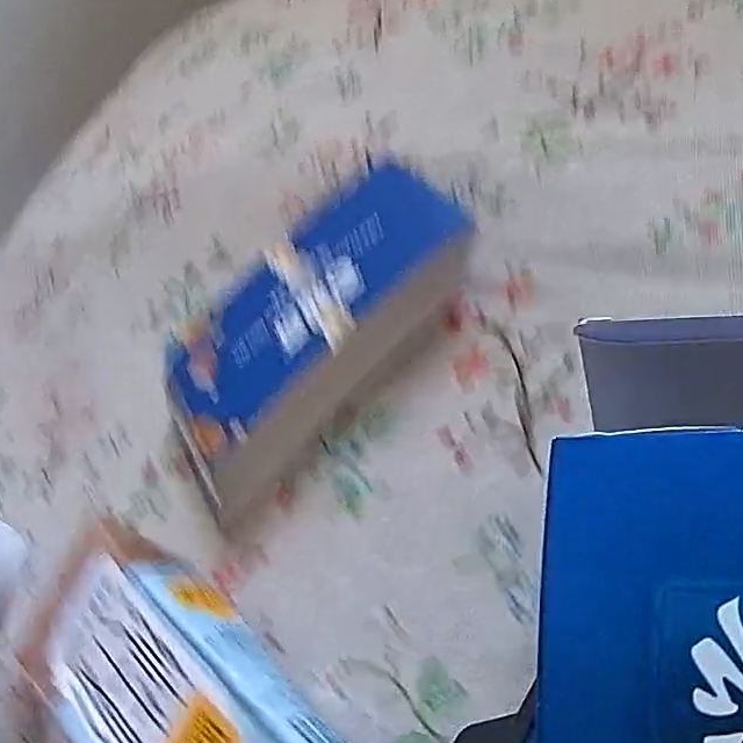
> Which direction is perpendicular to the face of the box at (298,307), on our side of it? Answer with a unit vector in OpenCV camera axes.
x=-0.48, y=-0.52, z=-0.71
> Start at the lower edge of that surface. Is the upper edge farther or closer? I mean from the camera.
Farther
